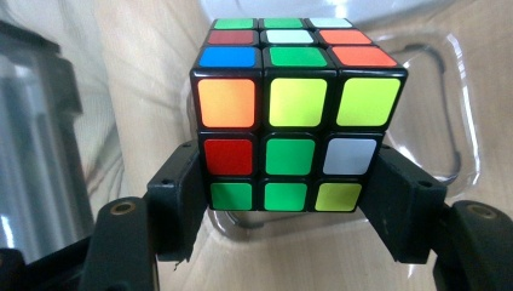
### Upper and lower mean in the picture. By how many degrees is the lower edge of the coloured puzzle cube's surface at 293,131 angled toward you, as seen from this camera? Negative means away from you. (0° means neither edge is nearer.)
-30

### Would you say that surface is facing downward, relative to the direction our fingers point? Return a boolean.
True

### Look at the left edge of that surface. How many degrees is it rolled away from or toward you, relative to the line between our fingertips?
1 degree away.

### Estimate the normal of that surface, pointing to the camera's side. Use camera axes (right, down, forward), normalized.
x=-0.01, y=0.54, z=-0.84

